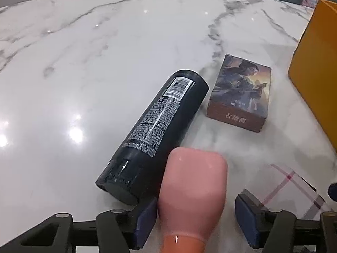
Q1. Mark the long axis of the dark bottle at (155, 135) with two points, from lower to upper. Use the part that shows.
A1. (118, 199) and (195, 72)

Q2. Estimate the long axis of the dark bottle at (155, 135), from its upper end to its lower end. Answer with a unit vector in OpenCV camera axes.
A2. x=-0.41, y=0.70, z=-0.59

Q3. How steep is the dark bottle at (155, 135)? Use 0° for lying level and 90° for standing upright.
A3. 1 deg

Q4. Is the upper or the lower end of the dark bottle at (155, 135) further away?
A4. upper

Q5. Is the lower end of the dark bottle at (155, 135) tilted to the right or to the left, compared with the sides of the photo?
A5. left

